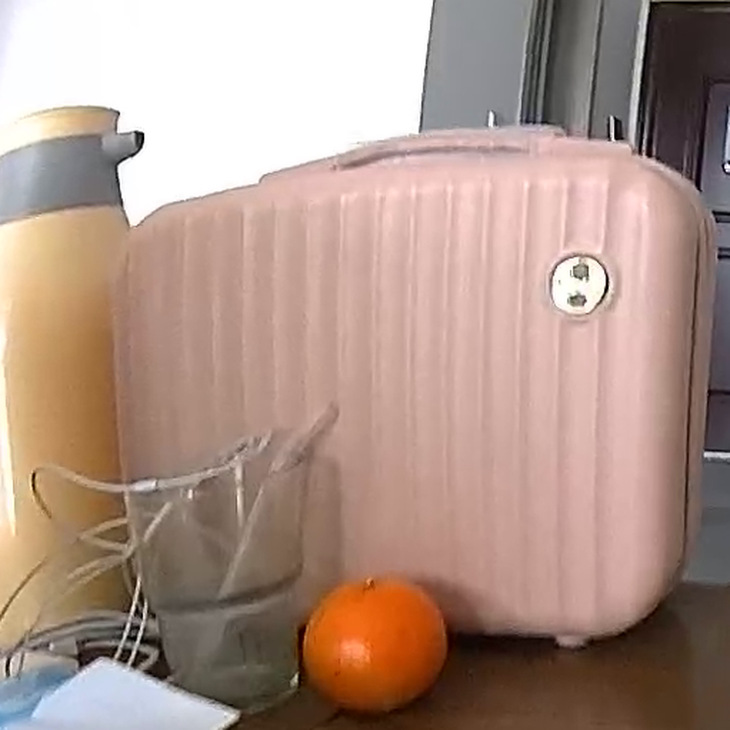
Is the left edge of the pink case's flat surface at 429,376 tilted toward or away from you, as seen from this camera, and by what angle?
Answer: 19 degrees away from me
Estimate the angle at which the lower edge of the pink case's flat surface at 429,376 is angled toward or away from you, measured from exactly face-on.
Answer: 8 degrees away from me
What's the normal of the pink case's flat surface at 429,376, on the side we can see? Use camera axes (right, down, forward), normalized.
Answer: x=-0.38, y=0.12, z=-0.92
